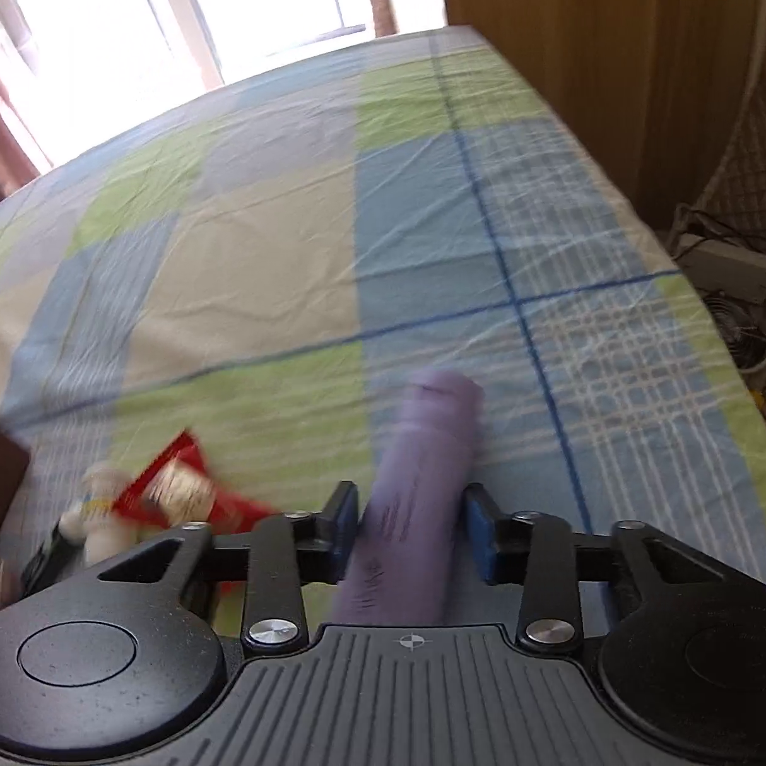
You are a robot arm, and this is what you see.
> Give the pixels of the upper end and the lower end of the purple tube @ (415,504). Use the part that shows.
(448,369) and (379,636)
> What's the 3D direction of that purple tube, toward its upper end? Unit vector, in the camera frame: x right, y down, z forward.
x=0.27, y=-0.83, z=0.49
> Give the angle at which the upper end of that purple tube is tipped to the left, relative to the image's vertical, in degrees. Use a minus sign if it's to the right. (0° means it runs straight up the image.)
-15
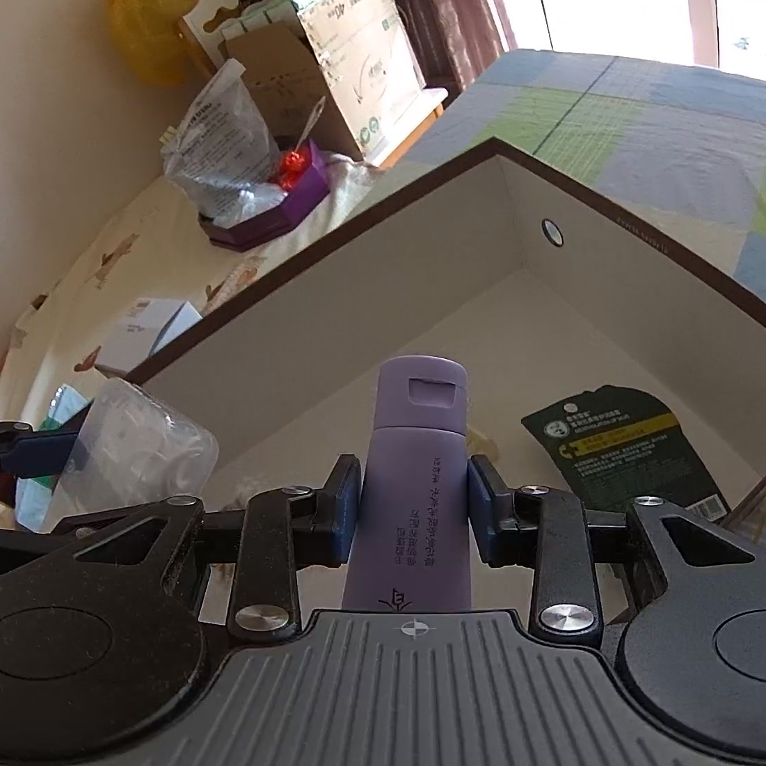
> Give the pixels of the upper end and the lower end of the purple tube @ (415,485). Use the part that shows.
(421,355) and (410,615)
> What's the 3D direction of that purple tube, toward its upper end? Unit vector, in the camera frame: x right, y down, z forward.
x=0.07, y=-0.88, z=0.47
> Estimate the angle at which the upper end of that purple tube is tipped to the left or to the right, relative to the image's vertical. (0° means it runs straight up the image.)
right by 2 degrees
